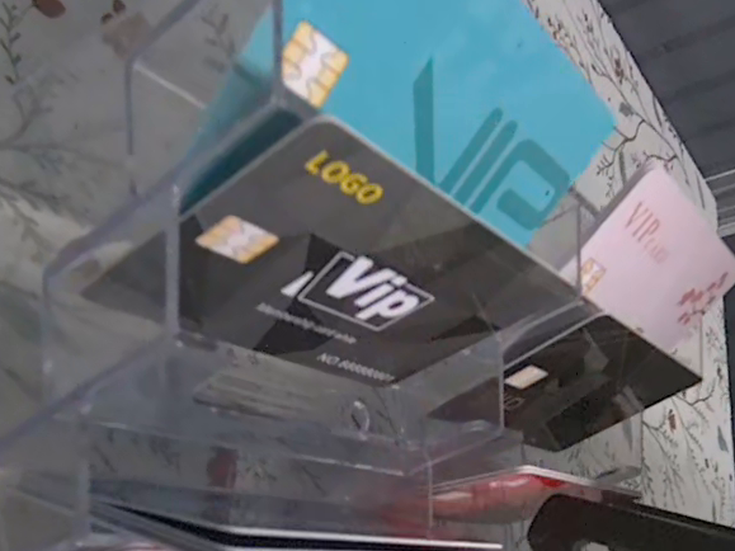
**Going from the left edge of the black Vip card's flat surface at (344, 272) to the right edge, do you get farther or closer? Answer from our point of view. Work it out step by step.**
Normal (right, down, forward): (0.27, 0.82, -0.50)
Result: Farther

